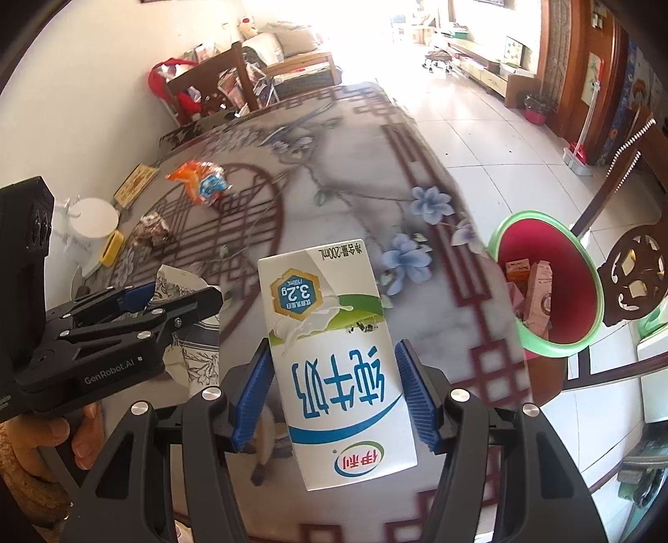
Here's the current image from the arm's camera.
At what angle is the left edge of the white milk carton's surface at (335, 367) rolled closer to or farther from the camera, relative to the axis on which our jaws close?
farther from the camera by 1 deg
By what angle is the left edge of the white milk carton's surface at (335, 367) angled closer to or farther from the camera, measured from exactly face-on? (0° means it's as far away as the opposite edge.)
farther from the camera by 1 deg
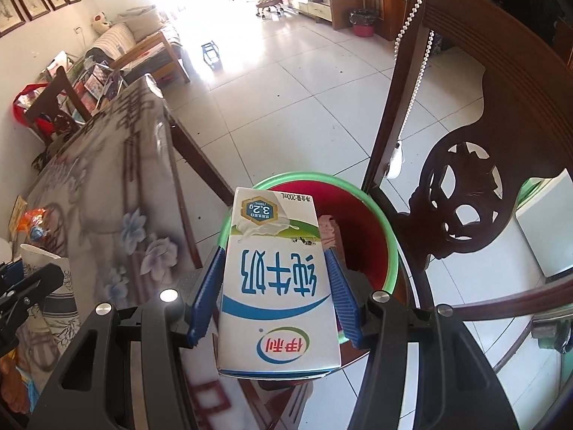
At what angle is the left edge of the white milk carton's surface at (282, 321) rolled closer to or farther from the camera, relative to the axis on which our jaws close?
closer to the camera by 9 deg
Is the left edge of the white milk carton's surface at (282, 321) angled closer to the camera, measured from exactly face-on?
yes
